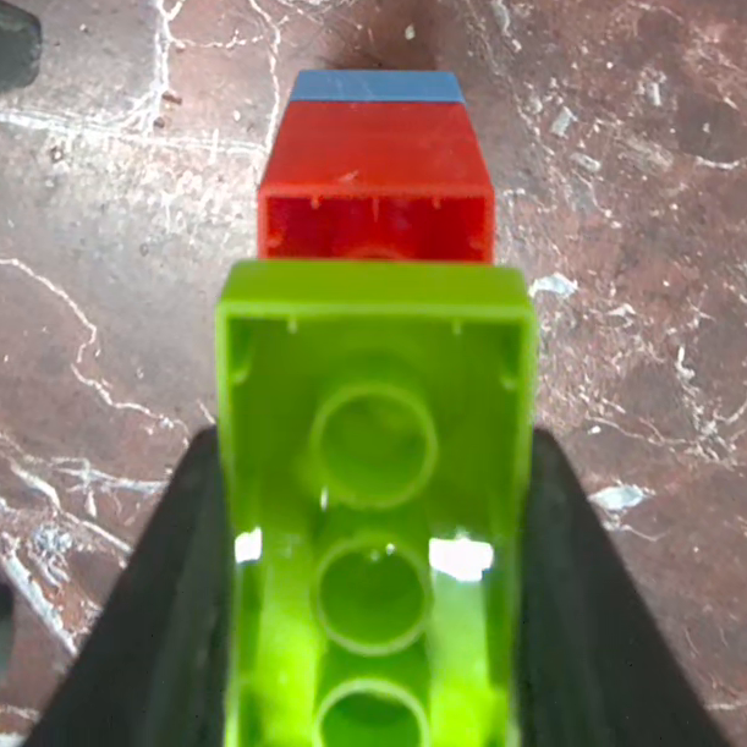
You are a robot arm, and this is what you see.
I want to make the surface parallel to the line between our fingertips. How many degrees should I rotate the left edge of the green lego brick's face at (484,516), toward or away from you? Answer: Turn it toward me by 2°.
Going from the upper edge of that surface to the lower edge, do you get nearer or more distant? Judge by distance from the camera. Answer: More distant.
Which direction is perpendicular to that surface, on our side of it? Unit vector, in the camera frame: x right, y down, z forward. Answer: (-0.04, 0.50, -0.86)
